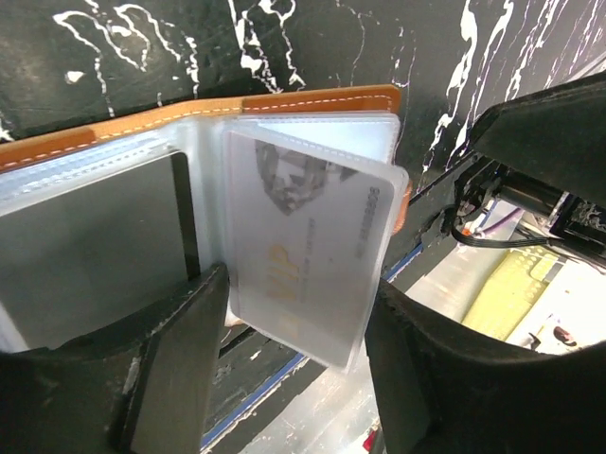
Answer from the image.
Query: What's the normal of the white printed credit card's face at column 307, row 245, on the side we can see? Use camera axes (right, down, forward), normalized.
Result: (-0.42, 0.52, -0.74)
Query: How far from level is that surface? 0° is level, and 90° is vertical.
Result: 69°
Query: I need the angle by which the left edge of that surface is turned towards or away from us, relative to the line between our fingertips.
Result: 25° away from us
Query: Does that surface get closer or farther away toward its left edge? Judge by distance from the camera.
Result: farther away
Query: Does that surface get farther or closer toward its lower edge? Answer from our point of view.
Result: farther
